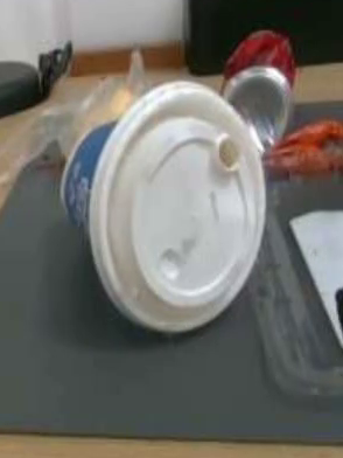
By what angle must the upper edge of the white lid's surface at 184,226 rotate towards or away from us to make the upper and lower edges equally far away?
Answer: Turn it 7 deg away from us
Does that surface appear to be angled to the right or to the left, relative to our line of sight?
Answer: To the right
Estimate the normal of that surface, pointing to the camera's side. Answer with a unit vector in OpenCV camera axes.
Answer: [0.41, 0.11, -0.90]
